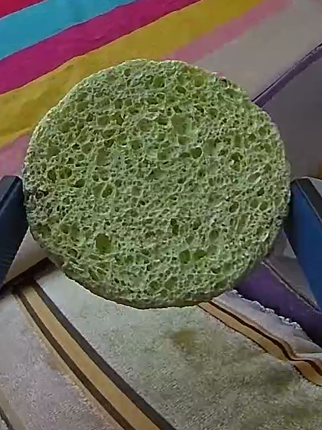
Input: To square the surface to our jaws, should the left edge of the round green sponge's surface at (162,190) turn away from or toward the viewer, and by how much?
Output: Turn it 2° toward the viewer.
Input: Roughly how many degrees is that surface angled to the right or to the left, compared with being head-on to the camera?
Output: 0°.
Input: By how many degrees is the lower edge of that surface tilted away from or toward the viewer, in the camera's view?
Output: 16° toward the viewer.
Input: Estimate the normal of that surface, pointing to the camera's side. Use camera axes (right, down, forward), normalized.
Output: x=-0.01, y=-0.21, z=-0.98
